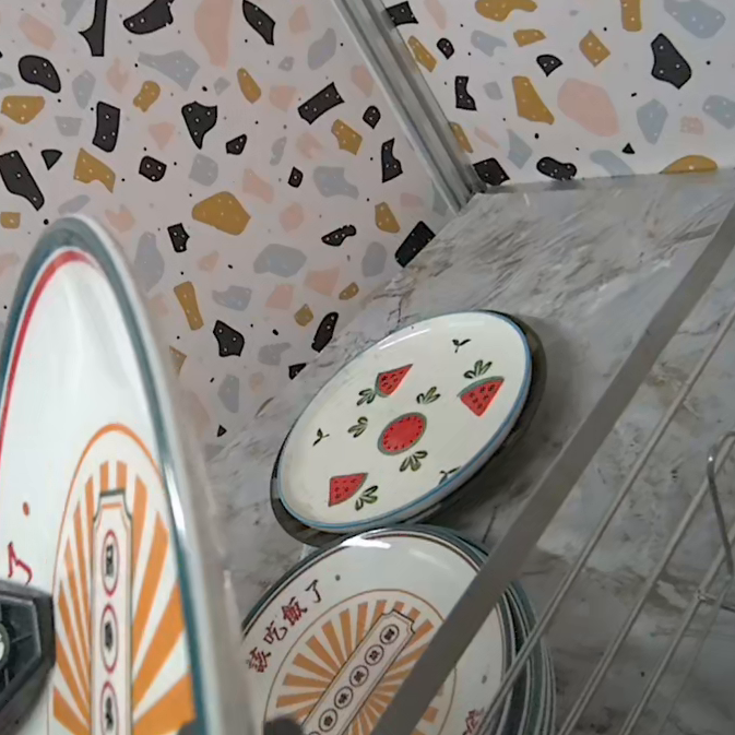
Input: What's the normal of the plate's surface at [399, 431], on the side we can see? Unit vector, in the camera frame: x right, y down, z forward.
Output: x=-0.51, y=-0.72, z=-0.47
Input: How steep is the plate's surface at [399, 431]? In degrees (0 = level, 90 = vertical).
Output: 1 degree.
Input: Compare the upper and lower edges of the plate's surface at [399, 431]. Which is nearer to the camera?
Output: The lower edge.
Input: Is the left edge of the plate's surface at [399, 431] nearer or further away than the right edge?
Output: Further away.
